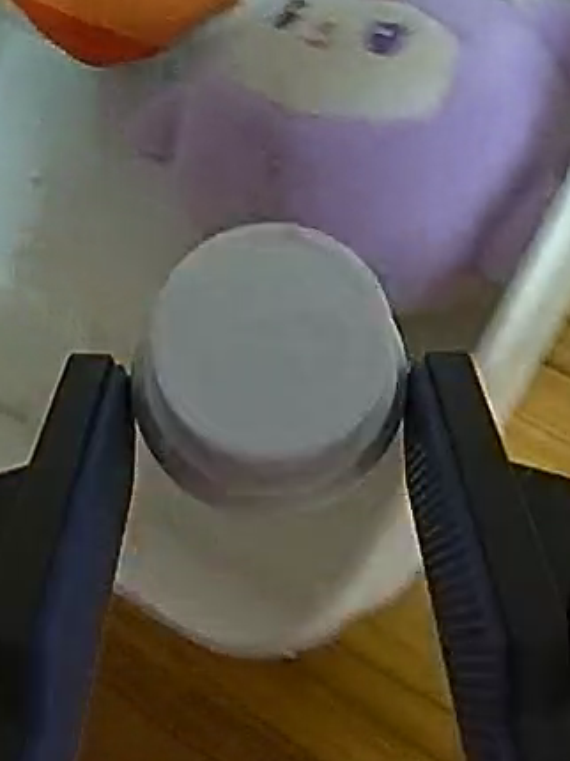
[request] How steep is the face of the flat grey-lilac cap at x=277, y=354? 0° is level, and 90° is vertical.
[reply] 16 degrees.
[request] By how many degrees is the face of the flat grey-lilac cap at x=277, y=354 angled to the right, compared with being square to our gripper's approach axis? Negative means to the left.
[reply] 0
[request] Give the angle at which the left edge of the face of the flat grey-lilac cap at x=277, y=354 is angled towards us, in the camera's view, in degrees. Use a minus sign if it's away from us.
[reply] 0
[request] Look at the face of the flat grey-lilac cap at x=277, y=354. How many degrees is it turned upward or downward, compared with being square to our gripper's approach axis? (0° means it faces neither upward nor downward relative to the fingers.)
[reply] 40 degrees up.
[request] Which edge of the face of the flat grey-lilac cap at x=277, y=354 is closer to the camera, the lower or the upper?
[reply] Lower.
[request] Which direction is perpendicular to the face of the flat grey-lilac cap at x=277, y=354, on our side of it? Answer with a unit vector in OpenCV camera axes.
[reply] [0.01, -0.19, -0.98]
